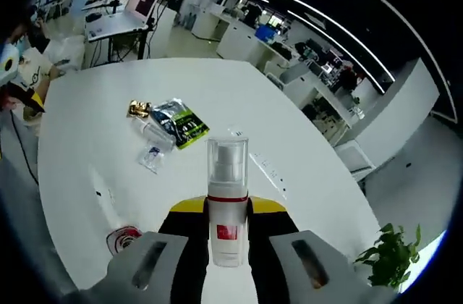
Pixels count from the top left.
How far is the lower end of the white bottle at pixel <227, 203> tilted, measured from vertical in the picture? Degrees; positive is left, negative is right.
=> 0
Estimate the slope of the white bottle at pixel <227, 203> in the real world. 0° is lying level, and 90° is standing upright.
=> 41°.
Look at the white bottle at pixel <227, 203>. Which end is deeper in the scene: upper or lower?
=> The lower end.
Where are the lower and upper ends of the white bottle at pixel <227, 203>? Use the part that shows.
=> <227, 266> and <228, 137>
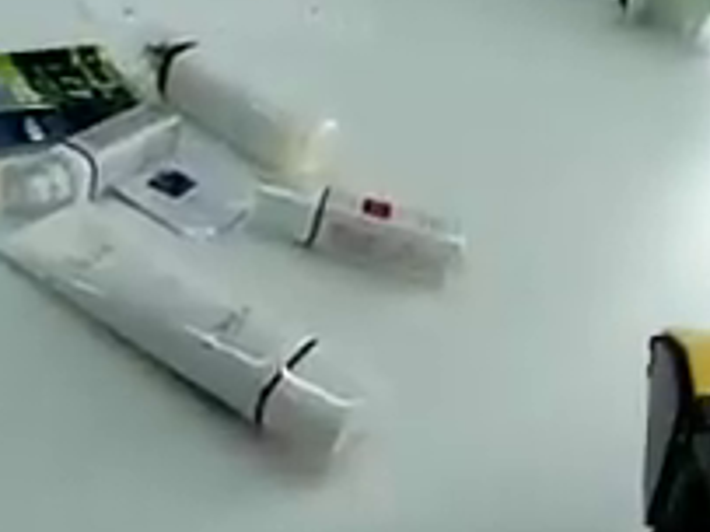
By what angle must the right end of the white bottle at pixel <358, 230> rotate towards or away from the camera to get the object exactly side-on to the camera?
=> Turn it 4° towards the camera.
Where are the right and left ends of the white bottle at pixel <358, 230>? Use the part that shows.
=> <461, 257> and <255, 200>
